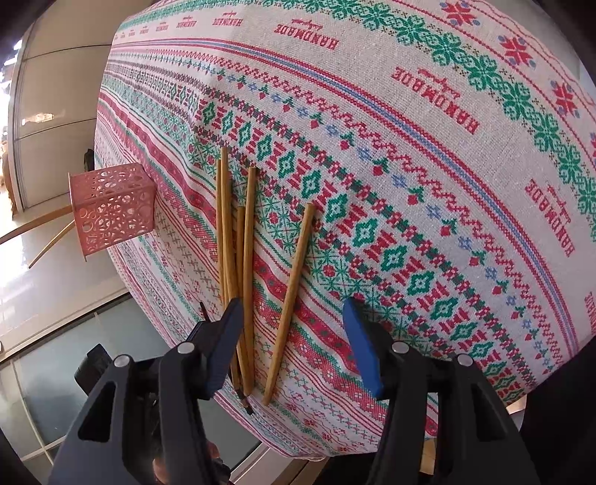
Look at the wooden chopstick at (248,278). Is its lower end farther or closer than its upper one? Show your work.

Ends: lower (252,389); upper (251,166)
Axis, upper to lower (right, down, forward): x=-0.11, y=0.90, z=0.41
Result: Farther.

